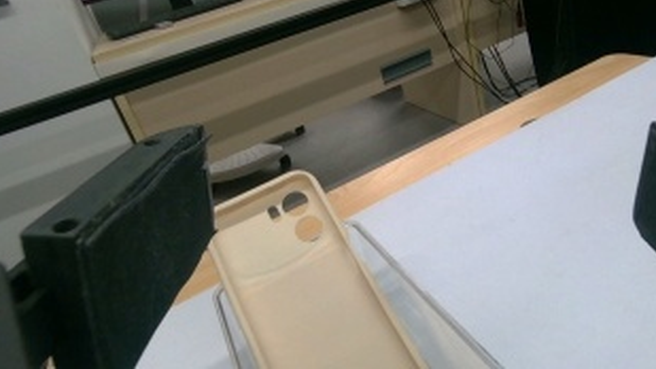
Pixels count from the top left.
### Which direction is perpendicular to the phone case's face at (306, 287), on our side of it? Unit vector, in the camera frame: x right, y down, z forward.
x=-0.04, y=-0.47, z=-0.88

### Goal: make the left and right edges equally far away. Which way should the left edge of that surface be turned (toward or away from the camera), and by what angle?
Turn it toward the camera by 5 degrees

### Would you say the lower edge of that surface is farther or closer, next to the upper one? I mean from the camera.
Closer

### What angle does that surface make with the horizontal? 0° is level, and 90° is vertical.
35 degrees

